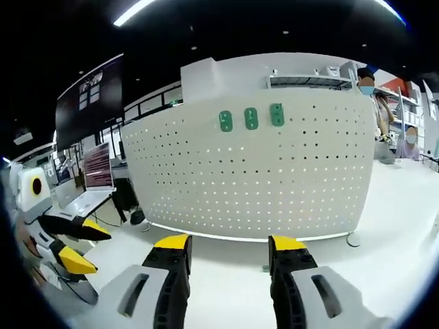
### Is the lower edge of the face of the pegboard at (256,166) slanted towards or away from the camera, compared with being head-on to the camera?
away

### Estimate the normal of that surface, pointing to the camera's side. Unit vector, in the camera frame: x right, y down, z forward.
(-0.32, 0.28, -0.91)

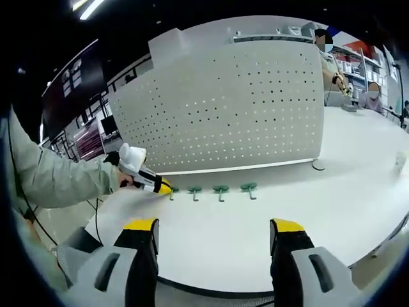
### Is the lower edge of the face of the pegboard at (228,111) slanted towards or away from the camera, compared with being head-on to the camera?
away

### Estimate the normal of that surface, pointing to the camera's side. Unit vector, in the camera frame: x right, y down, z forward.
(-0.22, 0.50, -0.83)

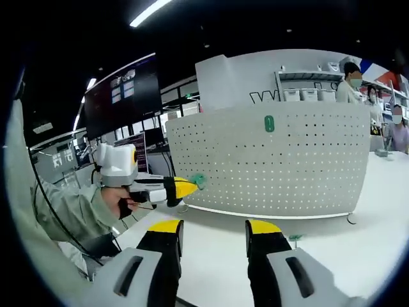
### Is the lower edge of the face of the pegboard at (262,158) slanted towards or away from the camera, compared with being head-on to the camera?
away

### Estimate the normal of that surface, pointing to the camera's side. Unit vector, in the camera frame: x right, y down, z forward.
(-0.48, 0.27, -0.83)

